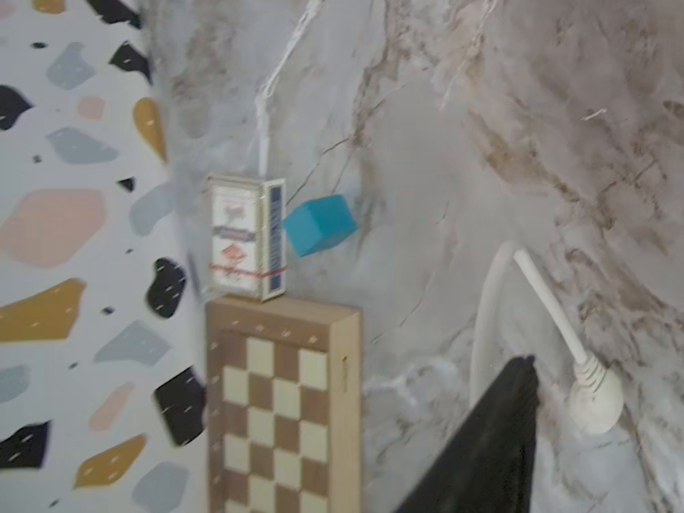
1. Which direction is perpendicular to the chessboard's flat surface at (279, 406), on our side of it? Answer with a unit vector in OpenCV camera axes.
[-0.72, 0.24, -0.65]
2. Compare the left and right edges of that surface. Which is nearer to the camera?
Right
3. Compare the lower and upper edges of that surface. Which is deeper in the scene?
Lower
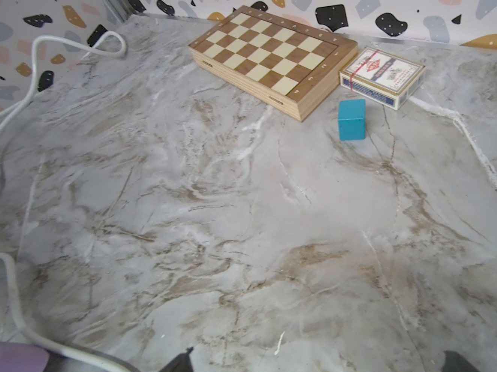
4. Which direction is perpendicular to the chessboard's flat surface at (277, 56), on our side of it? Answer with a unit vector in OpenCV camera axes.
[-0.39, -0.56, -0.73]
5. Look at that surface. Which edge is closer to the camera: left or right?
Right
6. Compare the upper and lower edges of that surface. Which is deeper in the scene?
Upper
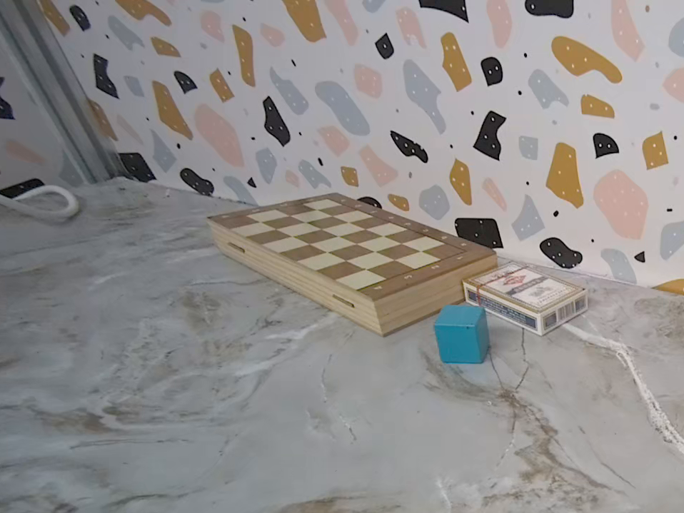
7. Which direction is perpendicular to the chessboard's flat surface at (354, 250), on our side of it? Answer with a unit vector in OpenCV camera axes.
[-0.21, -0.92, -0.33]
